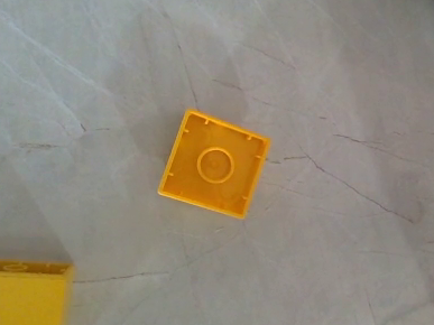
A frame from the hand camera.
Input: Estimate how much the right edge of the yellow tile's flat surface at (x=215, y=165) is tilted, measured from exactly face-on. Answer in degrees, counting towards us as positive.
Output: -5
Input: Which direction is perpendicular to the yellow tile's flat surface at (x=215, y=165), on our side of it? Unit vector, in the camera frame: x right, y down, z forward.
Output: [0.09, 0.01, -1.00]
